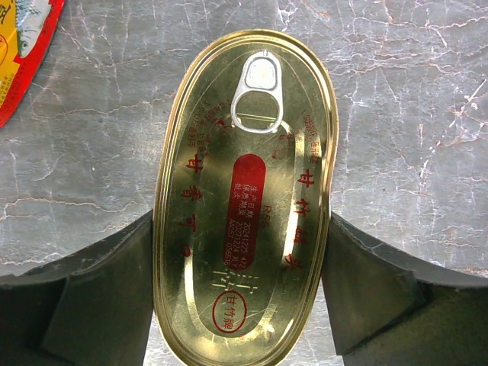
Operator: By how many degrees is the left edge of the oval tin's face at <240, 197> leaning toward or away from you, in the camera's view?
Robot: 1 deg away from me
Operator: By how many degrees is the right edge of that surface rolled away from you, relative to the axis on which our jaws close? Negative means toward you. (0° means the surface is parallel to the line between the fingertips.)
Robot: -1
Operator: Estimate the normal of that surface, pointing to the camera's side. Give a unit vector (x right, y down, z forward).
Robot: [0.00, 0.05, -1.00]
